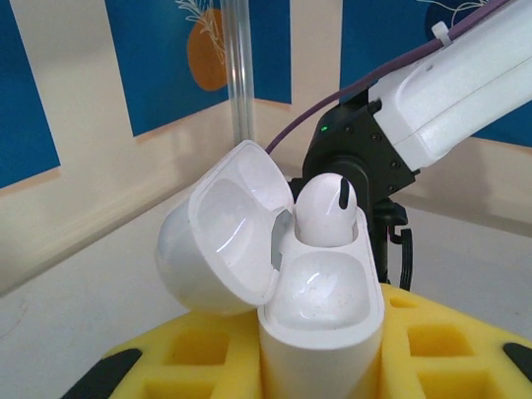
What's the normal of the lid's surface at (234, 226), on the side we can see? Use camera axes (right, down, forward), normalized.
x=0.75, y=-0.55, z=-0.36
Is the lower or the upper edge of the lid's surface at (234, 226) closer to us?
Lower.
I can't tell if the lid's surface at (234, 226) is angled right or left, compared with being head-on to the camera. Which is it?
Right.
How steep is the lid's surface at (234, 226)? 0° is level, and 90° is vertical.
52 degrees.
